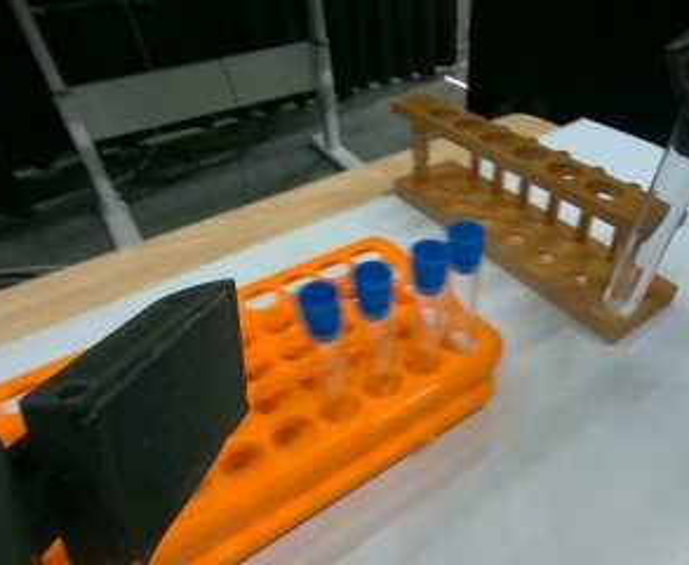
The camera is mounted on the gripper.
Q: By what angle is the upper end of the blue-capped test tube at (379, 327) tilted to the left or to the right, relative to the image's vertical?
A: 7 degrees left.
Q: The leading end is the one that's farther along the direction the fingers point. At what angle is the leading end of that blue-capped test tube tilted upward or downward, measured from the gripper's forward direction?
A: 62 degrees down.
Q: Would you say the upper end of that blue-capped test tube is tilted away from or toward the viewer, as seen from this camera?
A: Toward.
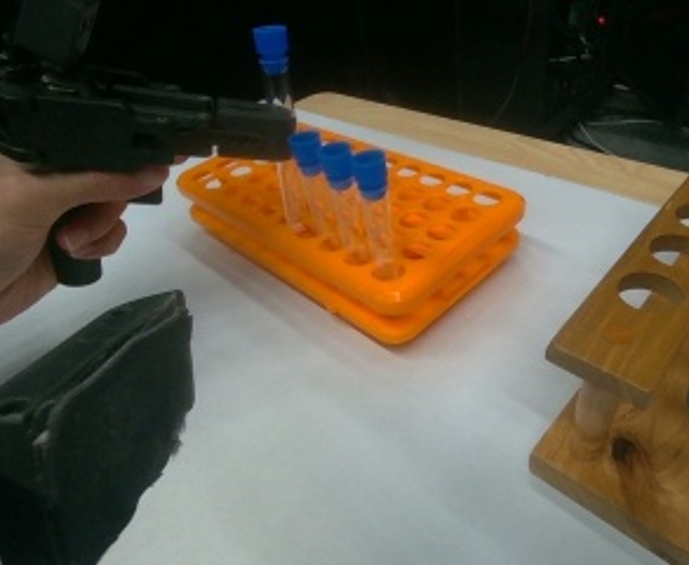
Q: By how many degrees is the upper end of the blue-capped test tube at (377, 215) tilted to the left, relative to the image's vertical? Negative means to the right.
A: 9
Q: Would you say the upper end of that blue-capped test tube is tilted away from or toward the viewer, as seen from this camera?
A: Toward.
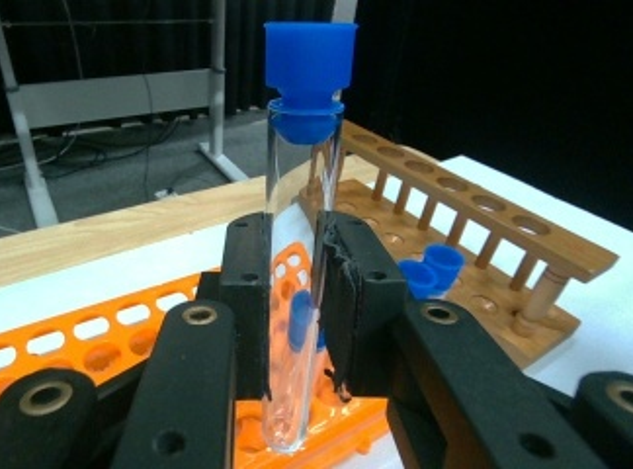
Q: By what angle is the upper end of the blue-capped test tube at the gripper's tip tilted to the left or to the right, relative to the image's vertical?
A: 3 degrees right.
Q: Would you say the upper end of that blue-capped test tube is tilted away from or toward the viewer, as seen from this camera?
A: Toward.
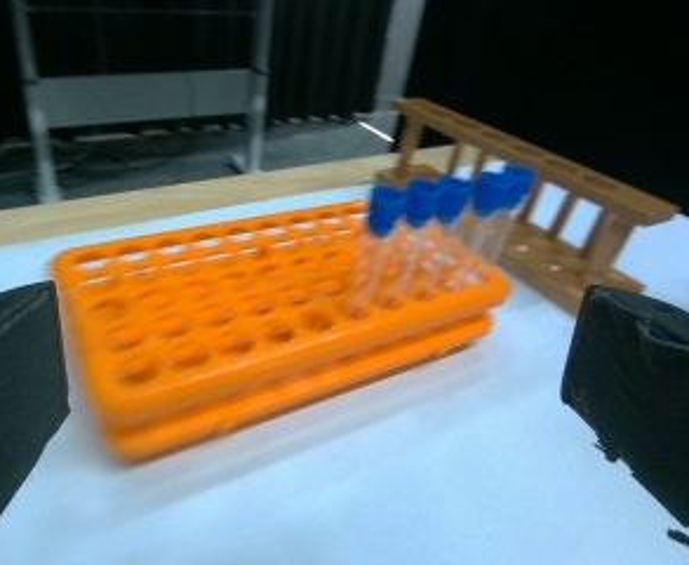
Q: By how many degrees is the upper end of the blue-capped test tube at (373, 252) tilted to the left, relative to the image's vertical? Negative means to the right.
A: -14
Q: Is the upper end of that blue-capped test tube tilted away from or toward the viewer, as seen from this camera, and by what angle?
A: 33 degrees toward.
